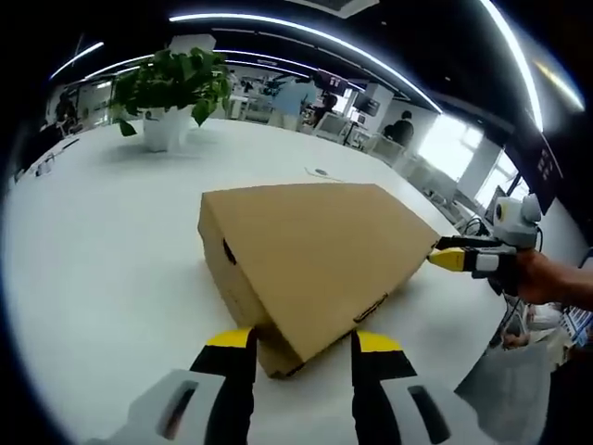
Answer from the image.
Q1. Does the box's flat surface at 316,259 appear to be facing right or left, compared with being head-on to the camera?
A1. Right.

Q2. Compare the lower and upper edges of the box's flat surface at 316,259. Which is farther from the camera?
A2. The upper edge.

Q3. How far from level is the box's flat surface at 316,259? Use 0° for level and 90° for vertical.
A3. 1 deg.

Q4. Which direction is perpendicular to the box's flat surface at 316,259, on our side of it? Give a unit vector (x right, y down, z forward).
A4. x=0.28, y=-0.76, z=-0.59

